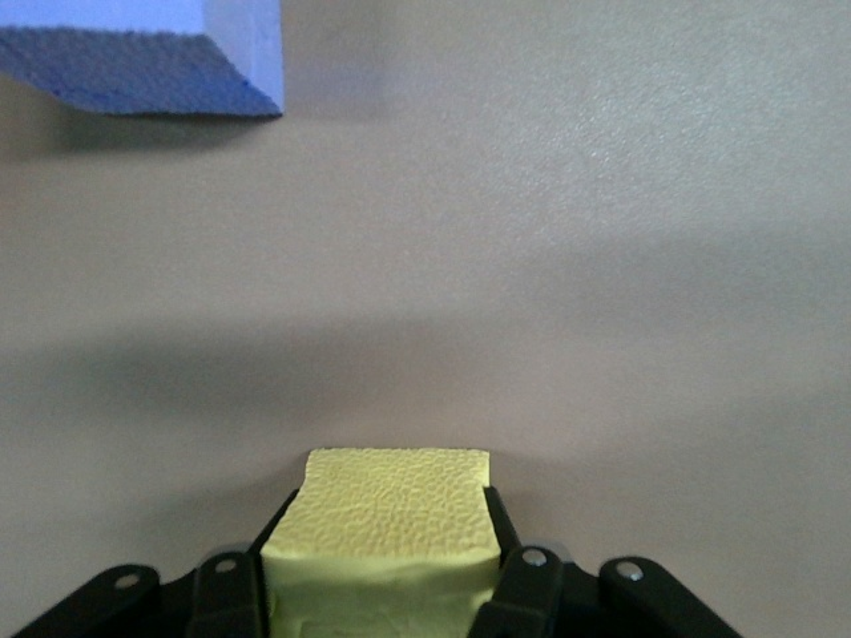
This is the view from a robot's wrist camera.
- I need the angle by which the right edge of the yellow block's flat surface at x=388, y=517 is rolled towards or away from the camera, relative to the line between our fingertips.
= 2° away
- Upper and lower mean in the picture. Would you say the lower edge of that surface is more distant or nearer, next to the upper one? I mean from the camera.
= nearer
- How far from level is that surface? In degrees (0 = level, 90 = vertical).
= 89°
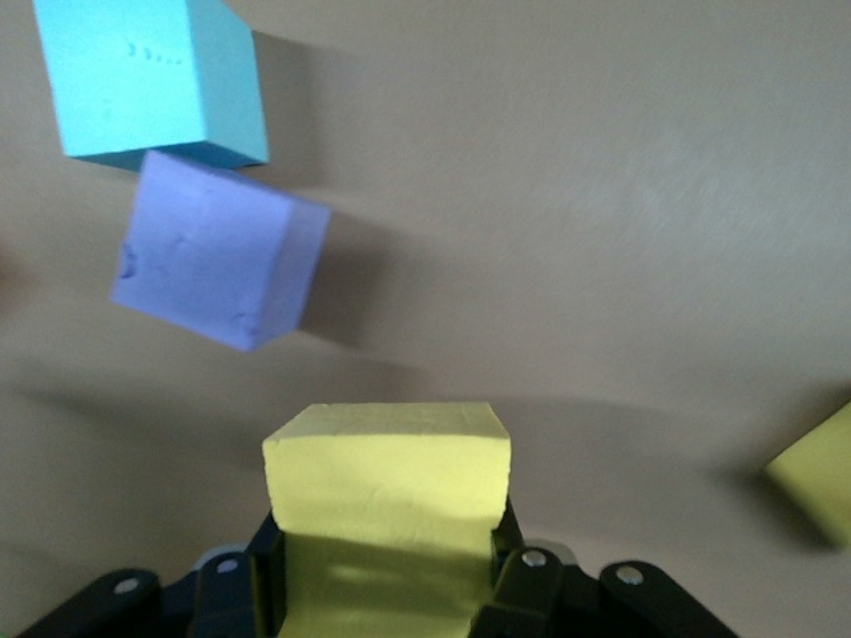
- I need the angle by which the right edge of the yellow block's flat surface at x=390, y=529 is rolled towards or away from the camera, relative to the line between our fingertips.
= 0°
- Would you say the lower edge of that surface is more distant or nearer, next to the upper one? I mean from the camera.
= more distant
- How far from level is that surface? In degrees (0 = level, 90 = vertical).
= 7°
